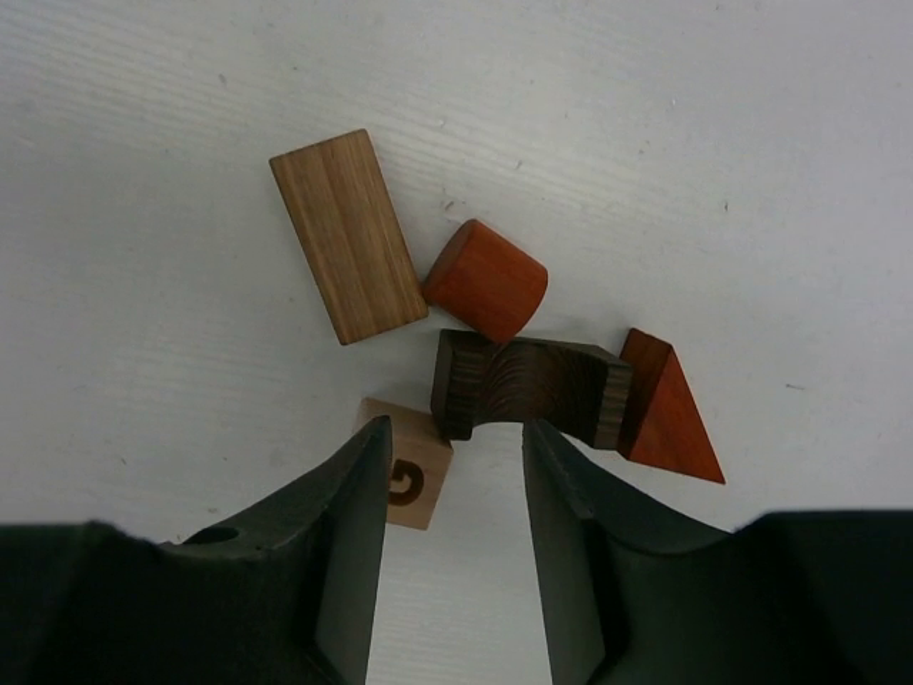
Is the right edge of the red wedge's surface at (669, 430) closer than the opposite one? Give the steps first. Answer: Normal (right, down, forward): [0.20, 0.25, -0.95]
Result: No.
